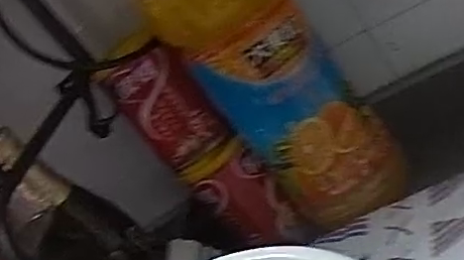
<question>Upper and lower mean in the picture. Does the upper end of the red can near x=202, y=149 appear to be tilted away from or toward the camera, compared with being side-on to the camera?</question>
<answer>toward</answer>
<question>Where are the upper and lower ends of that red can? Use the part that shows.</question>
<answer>x=122, y=56 and x=283, y=243</answer>
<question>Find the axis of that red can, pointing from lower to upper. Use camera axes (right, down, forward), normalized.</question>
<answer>[-0.63, -0.76, -0.15]</answer>
